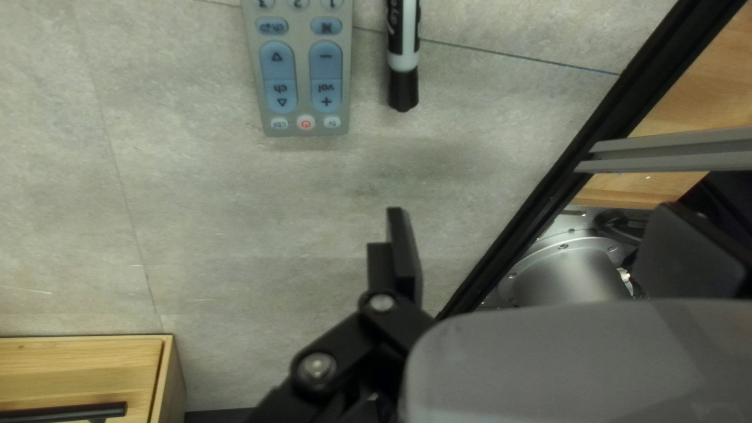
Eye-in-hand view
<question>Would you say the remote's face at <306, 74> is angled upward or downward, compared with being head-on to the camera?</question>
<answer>downward</answer>
